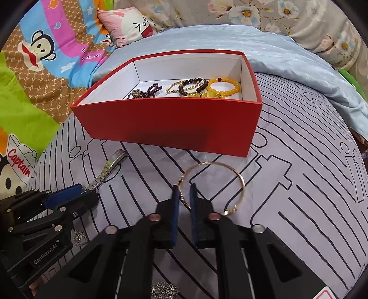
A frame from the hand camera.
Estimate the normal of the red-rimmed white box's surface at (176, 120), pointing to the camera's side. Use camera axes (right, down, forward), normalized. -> (-0.25, 0.80, -0.55)
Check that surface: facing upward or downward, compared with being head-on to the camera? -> down
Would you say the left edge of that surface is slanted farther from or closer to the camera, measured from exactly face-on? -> farther
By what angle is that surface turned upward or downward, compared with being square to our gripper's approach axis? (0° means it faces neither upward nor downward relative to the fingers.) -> down by 42°
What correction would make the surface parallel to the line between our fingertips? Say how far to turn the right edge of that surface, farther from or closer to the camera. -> turn it farther from the camera by 14°
